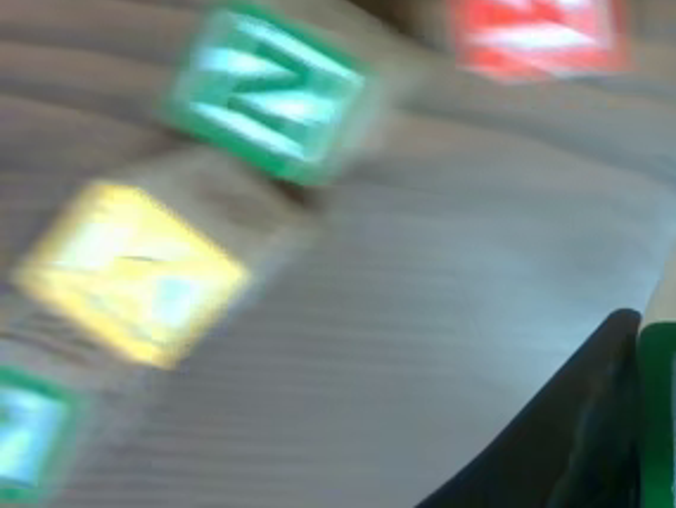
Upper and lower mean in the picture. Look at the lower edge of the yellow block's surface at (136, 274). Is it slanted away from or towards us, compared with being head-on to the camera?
away
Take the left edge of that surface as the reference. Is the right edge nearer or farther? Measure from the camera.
nearer
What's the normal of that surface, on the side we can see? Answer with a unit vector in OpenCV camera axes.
(-0.39, 0.37, -0.84)
